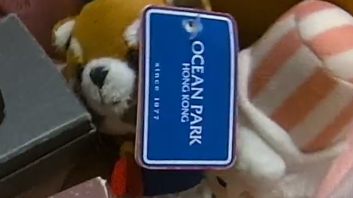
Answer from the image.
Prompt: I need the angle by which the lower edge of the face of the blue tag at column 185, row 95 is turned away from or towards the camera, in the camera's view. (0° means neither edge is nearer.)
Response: 0°

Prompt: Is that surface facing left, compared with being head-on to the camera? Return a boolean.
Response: false

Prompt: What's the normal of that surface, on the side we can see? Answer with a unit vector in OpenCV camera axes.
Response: x=0.30, y=0.00, z=-0.95

